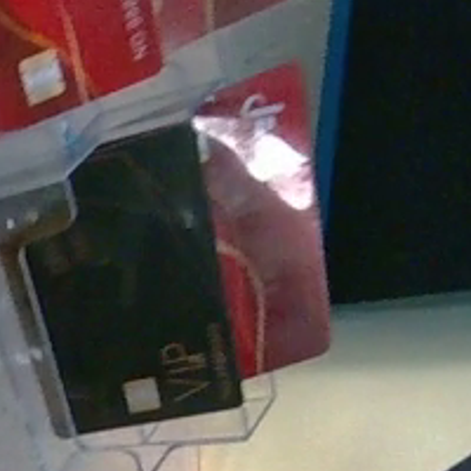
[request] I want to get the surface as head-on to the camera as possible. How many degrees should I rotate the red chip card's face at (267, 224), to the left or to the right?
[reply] turn it left by 23 degrees
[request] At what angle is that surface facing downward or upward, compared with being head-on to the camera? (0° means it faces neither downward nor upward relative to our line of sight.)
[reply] down by 19 degrees
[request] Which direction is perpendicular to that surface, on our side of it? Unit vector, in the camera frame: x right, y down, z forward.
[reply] x=0.34, y=0.31, z=-0.88
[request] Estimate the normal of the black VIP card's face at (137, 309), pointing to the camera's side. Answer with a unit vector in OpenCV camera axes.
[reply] x=0.17, y=0.37, z=-0.91
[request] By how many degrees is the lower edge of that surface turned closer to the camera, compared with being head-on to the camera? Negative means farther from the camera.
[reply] -26
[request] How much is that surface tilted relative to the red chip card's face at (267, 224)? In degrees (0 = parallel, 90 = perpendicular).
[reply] 11 degrees
